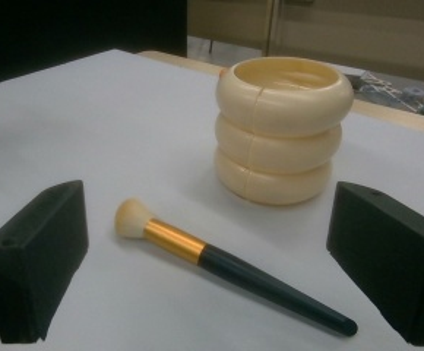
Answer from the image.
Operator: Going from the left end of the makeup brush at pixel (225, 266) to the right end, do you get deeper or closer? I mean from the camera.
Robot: closer
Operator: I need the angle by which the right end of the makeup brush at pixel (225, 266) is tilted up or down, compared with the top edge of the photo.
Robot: 26 degrees down
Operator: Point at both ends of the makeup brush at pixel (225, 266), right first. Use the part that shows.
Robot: (356, 330) and (116, 212)
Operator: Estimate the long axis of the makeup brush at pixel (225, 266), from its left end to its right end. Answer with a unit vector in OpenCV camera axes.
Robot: [0.89, 0.34, -0.31]
